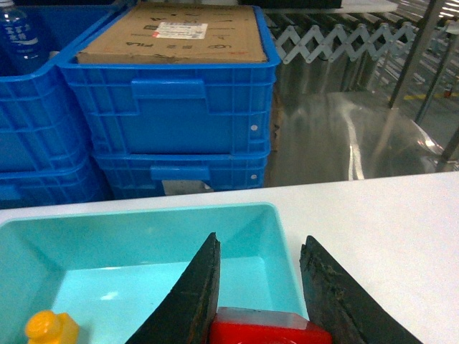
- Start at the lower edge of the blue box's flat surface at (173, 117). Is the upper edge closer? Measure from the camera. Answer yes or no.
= yes
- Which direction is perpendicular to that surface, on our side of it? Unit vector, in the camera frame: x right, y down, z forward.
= (0.02, 0.65, -0.76)
